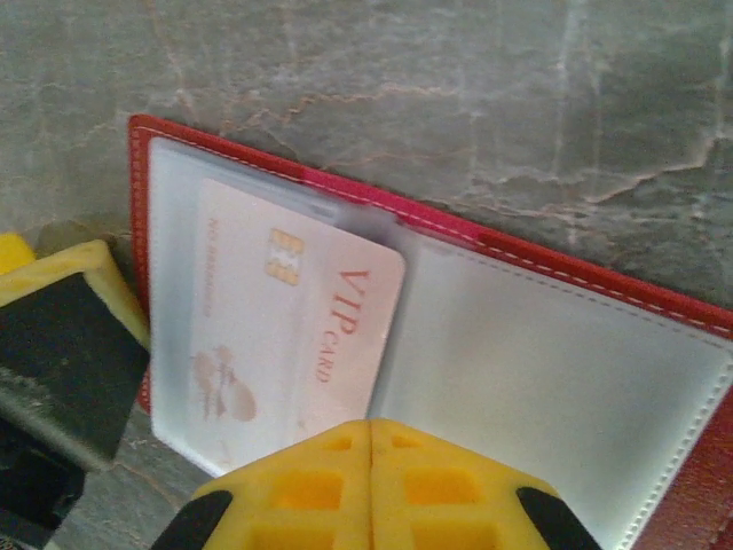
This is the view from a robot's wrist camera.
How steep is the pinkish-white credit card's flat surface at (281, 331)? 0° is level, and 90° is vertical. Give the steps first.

Normal (right, down, forward): [-0.47, 0.22, -0.86]
Up: [-0.49, 0.26, -0.83]
Result: 3°

